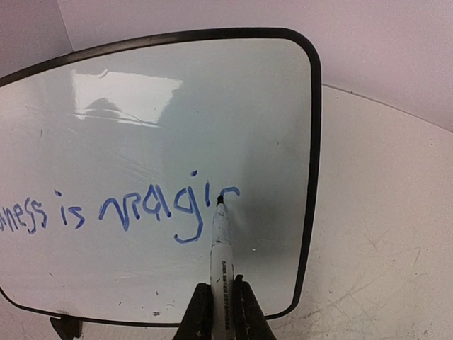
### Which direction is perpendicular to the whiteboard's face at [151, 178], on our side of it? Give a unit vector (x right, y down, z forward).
x=0.07, y=0.36, z=-0.93

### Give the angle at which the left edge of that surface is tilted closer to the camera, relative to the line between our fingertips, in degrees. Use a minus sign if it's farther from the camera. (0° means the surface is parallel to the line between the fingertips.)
3

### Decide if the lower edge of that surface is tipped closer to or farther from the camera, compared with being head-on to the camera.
Farther from the camera

